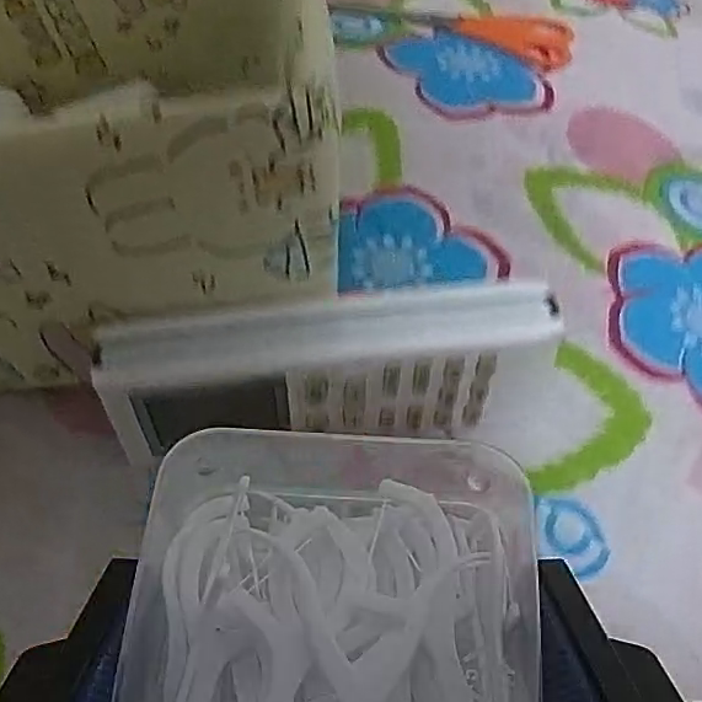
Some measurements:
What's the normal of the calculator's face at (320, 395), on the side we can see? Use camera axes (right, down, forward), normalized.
[0.14, 0.79, -0.60]
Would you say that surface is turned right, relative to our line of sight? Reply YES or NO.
YES
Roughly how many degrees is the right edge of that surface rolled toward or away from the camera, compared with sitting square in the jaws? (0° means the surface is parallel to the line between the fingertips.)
away by 7°
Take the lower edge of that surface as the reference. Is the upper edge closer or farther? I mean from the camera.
closer
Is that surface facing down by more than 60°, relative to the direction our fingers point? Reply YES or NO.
NO
